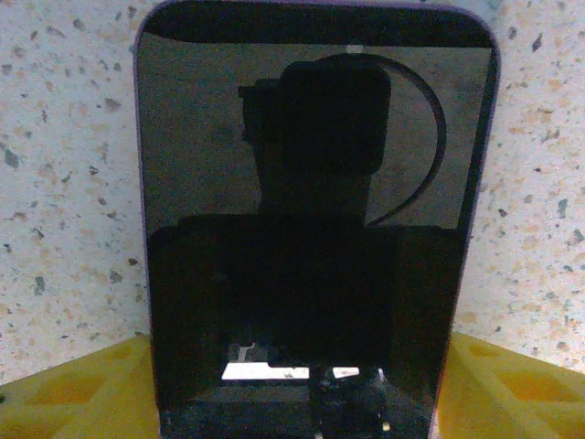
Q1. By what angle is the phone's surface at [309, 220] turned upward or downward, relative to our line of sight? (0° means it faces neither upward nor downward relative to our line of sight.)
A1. 12 deg down

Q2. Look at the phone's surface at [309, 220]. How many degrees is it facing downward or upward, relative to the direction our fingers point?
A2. 14 deg up

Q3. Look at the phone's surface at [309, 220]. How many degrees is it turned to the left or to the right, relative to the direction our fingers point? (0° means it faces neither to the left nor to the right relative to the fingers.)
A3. 1 deg right

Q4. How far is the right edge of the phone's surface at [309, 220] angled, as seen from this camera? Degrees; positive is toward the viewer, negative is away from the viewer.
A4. -3

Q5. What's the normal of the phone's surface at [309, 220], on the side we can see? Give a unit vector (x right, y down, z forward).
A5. [0.00, 0.20, -0.98]

